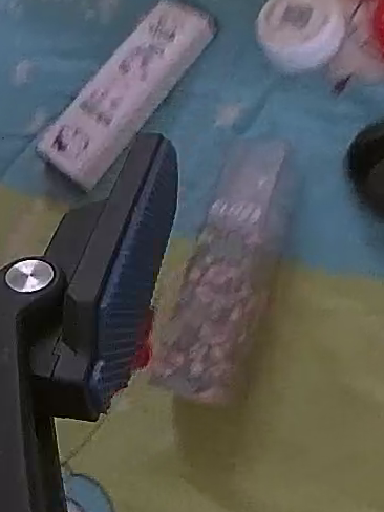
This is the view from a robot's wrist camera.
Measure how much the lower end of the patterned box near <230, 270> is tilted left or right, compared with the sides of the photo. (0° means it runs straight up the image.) 18° left
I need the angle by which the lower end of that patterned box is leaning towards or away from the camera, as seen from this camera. 14° towards
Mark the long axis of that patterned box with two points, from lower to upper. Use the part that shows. <188, 399> and <272, 139>
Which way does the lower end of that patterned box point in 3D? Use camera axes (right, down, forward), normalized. x=-0.32, y=0.92, z=-0.23
